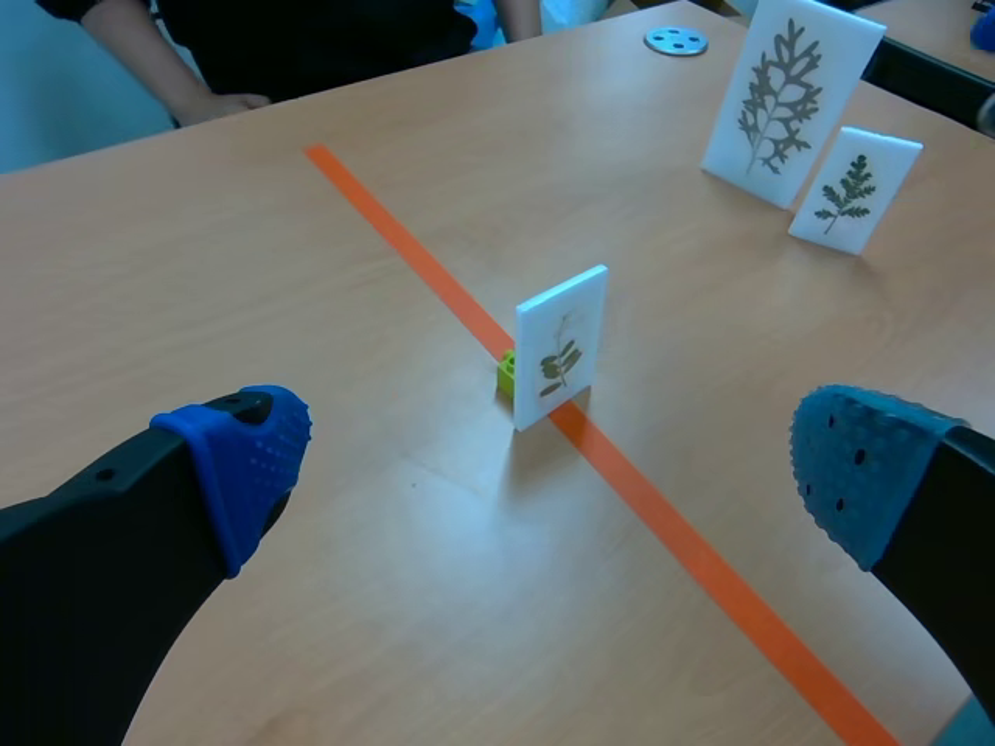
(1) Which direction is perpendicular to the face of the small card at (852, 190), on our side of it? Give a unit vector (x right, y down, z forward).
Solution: (-0.42, 0.68, -0.61)
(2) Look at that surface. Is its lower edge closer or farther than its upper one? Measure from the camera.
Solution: farther
